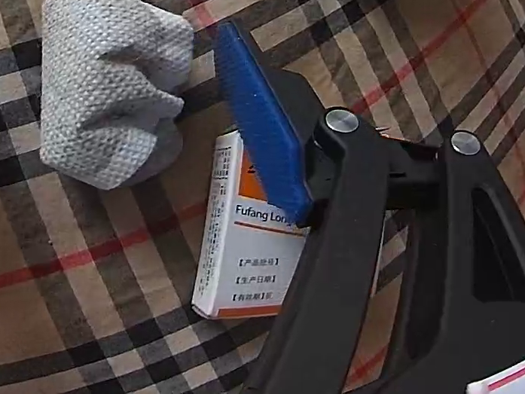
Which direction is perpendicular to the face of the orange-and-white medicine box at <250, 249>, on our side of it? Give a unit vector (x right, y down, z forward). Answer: [0.39, 0.05, -0.92]
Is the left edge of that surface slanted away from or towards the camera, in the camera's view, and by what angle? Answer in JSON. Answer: {"direction": "towards", "degrees": 22}
